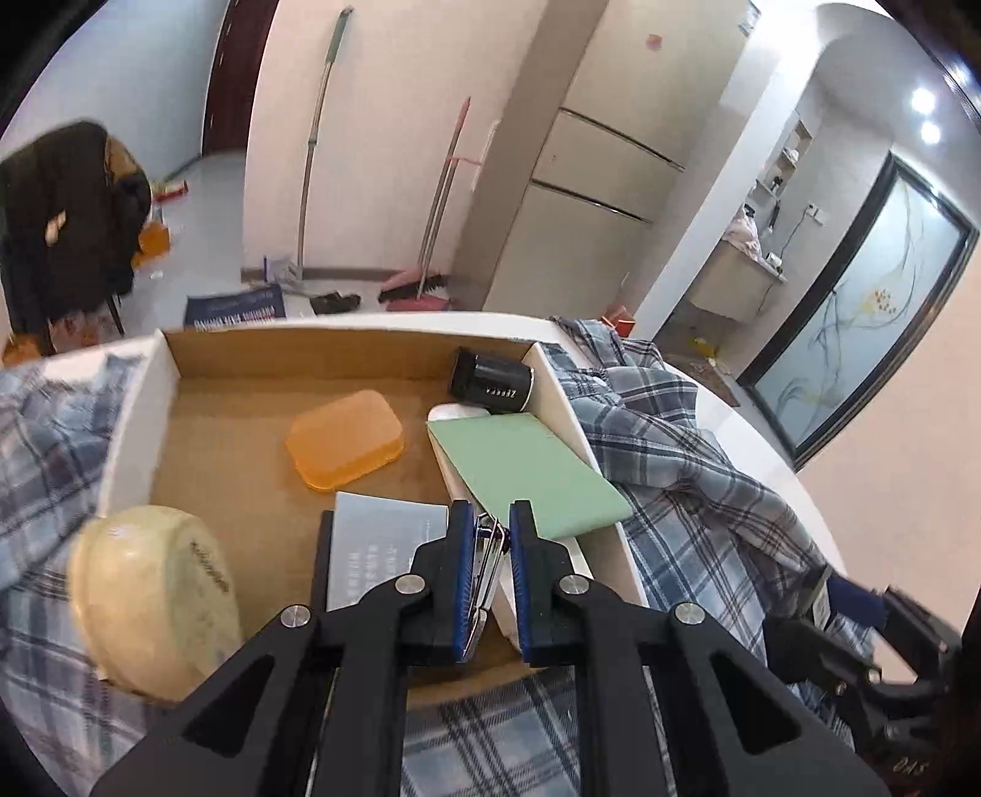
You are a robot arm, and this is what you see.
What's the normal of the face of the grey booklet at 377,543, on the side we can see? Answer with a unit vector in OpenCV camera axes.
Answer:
(0.34, -0.50, -0.80)
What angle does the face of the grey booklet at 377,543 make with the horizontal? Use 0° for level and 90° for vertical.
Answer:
9°
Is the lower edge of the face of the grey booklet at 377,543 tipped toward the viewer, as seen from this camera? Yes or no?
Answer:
Yes
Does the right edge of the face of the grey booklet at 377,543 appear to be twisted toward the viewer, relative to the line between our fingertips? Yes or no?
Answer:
No
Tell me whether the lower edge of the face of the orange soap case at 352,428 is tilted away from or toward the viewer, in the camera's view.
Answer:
Toward
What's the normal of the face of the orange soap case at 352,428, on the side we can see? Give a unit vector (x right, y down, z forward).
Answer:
(0.37, -0.55, -0.75)
